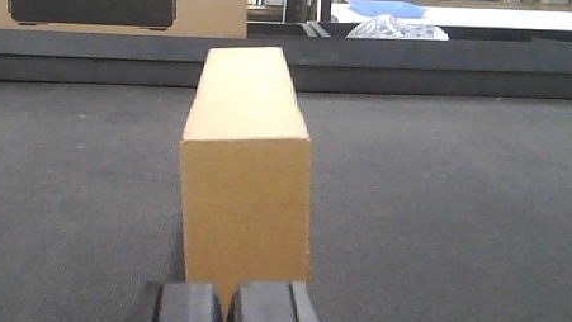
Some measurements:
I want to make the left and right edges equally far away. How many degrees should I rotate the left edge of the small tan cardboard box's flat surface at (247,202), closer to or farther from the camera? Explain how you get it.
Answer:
Normal (right, down, forward): (0.08, 0.39, -0.92)
Result: turn it farther from the camera by 1°
